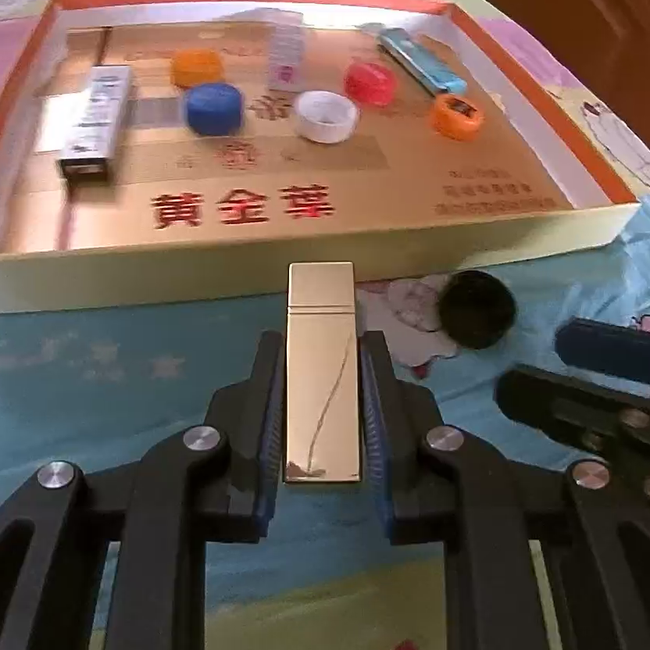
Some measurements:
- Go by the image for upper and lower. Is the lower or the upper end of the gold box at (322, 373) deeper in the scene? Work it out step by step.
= Ends: upper (322, 262); lower (321, 483)
Axis, lower to upper (right, down, forward): (0.00, -0.92, 0.38)
Result: The upper end
